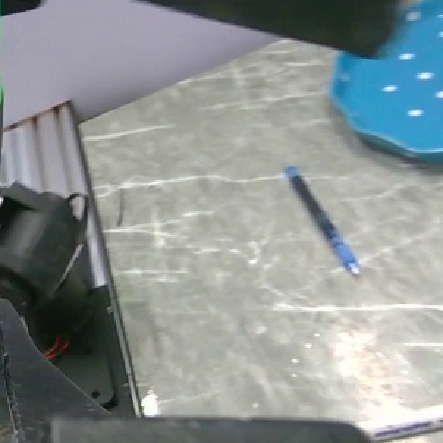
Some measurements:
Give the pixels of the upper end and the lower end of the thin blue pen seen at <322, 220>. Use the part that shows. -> <287, 167> and <359, 274>
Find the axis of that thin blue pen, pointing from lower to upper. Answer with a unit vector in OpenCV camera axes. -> (-0.33, -0.70, 0.63)
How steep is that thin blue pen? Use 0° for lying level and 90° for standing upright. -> 1°
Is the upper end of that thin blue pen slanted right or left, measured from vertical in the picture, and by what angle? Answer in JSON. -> {"direction": "left", "degrees": 34}
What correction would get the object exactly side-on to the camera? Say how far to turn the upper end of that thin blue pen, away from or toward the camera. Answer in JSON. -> {"turn": "toward", "degrees": 35}
